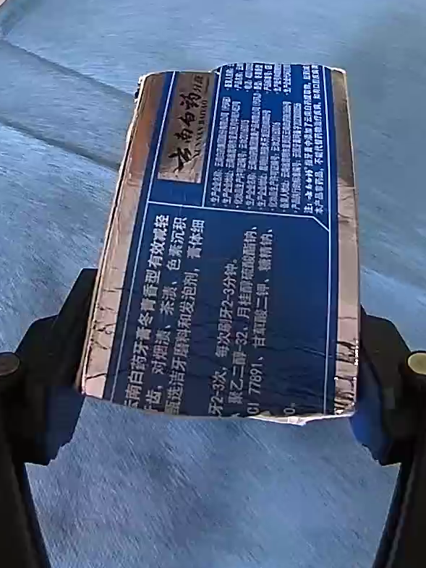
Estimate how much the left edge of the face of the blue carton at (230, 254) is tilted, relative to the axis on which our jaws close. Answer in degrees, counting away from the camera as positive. 2
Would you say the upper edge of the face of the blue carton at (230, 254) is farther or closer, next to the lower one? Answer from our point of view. farther
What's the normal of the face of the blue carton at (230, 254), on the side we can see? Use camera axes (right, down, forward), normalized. (-0.02, -0.26, -0.97)
